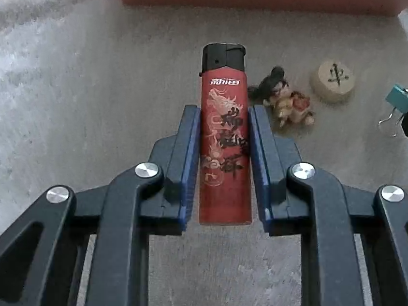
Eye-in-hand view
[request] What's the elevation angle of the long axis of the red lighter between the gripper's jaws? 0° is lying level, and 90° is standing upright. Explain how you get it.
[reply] Ends: lower (225, 224); upper (224, 43)
Axis, upper to lower (right, down, forward): [-0.02, 0.98, -0.21]
Up: [0.10, -0.30, -0.95]
Result: 6°.
